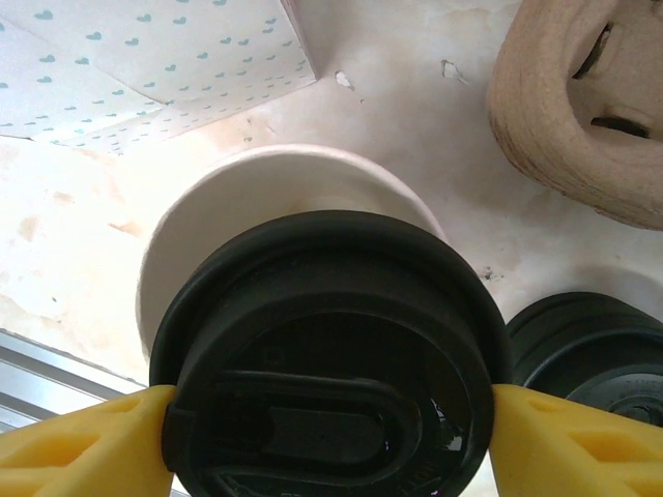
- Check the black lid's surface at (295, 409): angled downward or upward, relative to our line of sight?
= down
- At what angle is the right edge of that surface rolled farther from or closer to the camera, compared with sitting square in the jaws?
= farther by 2 degrees
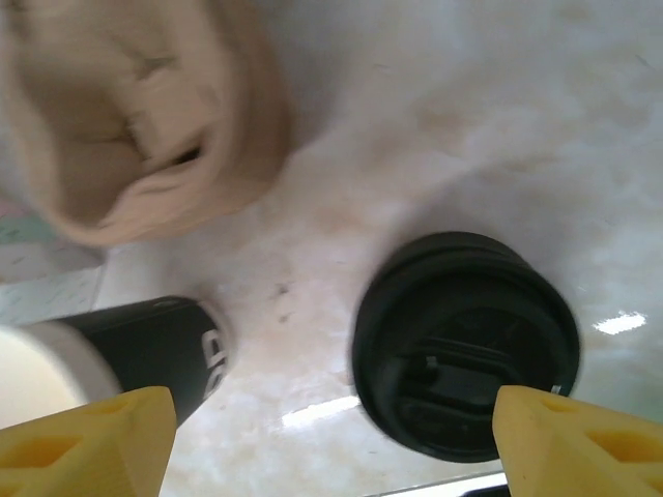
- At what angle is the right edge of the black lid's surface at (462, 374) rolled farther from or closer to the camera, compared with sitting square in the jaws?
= closer by 4 degrees
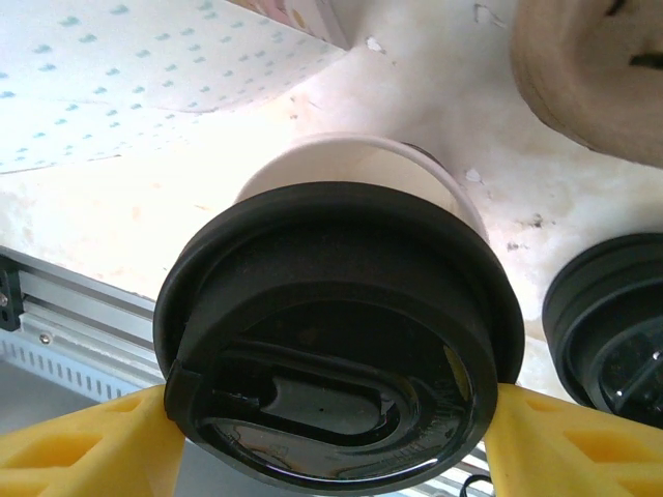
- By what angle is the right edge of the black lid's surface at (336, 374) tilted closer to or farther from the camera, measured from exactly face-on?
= closer by 2 degrees
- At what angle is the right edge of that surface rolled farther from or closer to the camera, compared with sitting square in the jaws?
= closer by 2 degrees
